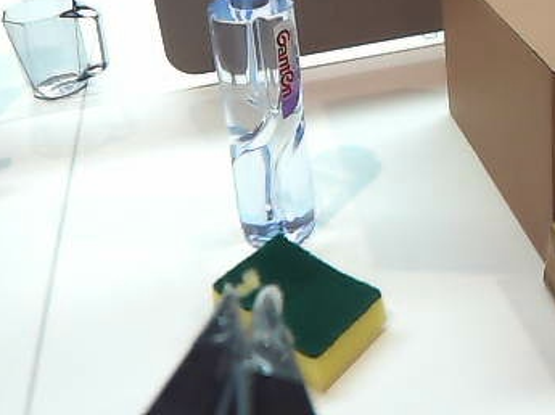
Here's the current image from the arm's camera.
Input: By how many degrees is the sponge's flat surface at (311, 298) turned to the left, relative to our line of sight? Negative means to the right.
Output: 8
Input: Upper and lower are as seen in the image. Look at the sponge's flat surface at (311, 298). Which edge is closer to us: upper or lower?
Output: lower
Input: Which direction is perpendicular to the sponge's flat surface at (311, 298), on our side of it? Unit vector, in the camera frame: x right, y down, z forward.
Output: (-0.12, -0.78, -0.62)
